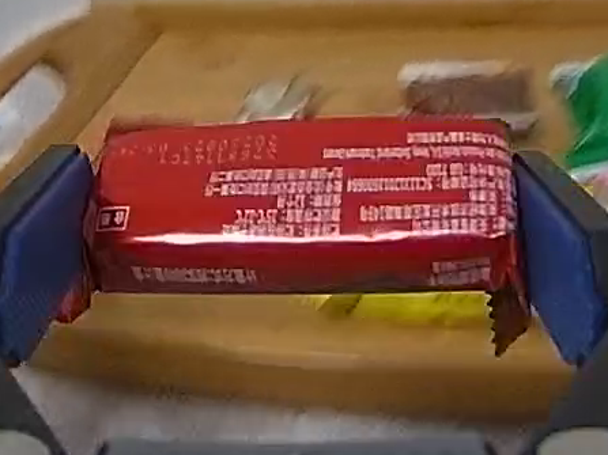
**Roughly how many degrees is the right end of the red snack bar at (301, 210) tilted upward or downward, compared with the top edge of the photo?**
Upward by 1 degree.

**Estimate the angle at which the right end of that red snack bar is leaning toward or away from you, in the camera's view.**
Toward me by 6 degrees.

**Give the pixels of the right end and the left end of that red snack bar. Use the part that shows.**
(514, 200) and (88, 211)

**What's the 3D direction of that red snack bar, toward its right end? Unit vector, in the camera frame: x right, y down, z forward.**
[1.00, -0.02, -0.10]

